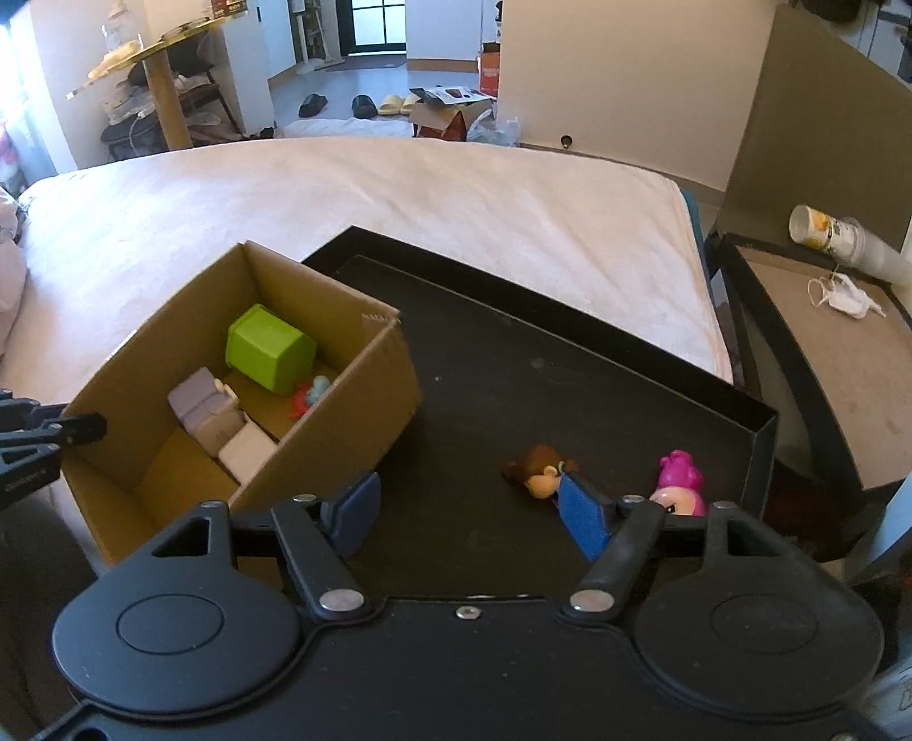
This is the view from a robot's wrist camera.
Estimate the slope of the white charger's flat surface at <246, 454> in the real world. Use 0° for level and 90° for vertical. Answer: 2°
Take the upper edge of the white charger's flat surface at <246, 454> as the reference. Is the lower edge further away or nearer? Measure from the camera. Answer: Nearer
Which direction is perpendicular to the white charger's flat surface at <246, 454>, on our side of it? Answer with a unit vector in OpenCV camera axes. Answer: x=0.00, y=-0.57, z=-0.82
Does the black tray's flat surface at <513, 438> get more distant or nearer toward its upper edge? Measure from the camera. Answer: More distant
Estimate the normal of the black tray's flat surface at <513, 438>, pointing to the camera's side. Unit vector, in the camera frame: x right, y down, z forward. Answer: x=-0.04, y=-0.59, z=-0.81
